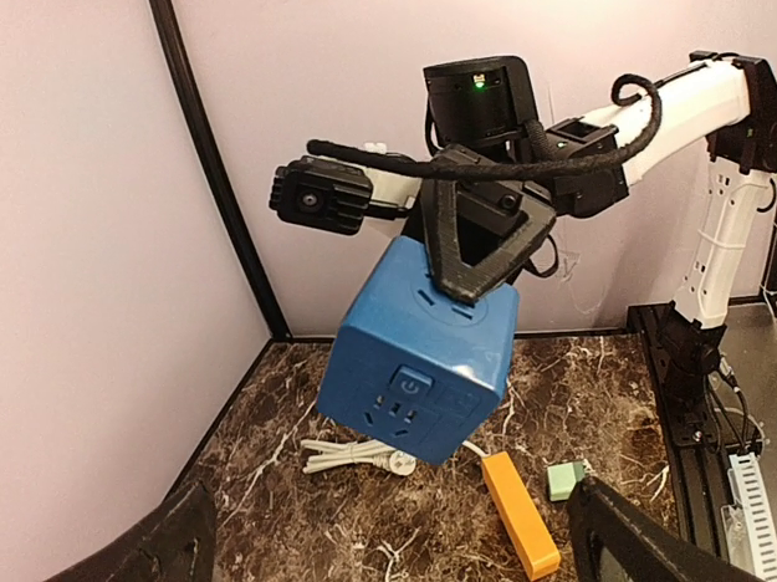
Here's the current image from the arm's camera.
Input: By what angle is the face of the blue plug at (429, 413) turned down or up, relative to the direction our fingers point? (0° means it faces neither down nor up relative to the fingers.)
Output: 11 degrees down
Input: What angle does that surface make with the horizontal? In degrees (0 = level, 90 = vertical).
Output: 90 degrees
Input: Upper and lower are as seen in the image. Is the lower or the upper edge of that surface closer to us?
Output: upper
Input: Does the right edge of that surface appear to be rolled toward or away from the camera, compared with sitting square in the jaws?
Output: toward
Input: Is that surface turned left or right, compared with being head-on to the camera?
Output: left
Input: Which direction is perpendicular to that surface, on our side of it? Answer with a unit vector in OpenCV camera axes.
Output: x=-0.32, y=0.56, z=-0.77
